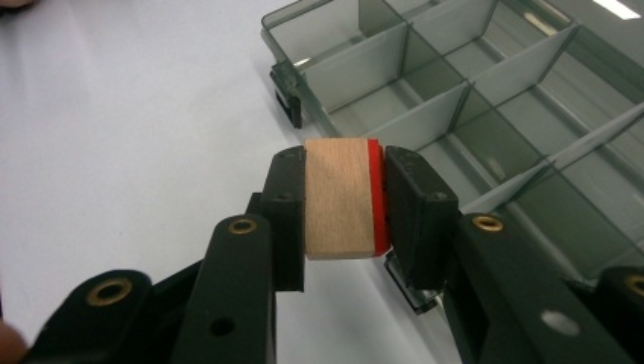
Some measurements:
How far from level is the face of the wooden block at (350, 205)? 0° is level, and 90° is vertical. 10 degrees
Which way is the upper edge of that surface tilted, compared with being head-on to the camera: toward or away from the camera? Away
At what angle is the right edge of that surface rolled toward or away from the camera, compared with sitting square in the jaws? Toward by 2 degrees
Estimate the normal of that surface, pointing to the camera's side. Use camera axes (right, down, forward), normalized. (-0.02, -0.28, -0.96)
